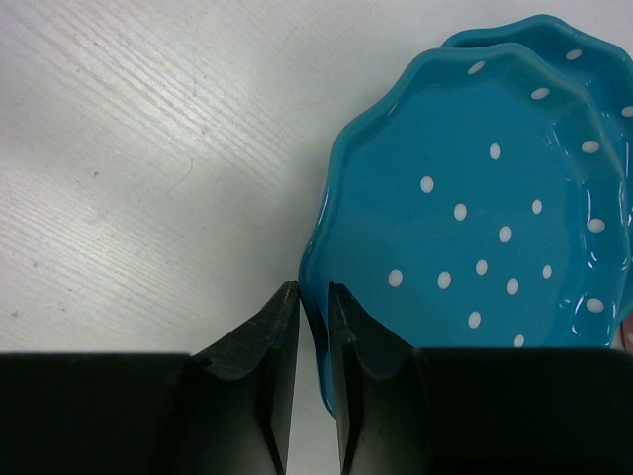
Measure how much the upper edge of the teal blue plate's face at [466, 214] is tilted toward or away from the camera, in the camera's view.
5° toward
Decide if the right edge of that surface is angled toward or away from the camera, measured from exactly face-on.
away
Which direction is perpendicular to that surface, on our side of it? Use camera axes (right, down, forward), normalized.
x=0.36, y=0.12, z=-0.93
